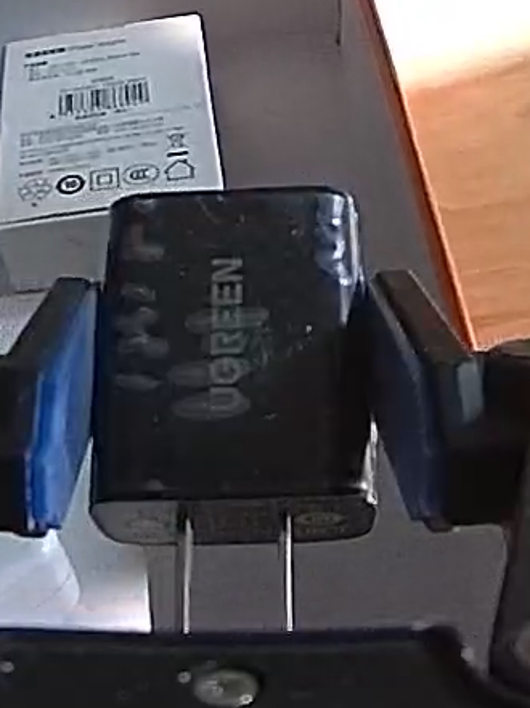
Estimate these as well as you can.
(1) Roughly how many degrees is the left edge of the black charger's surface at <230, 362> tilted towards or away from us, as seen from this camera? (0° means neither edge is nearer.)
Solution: 5 deg away
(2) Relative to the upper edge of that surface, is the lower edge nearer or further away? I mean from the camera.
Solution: nearer
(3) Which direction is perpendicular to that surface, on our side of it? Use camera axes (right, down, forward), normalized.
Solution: [-0.06, -0.48, -0.88]
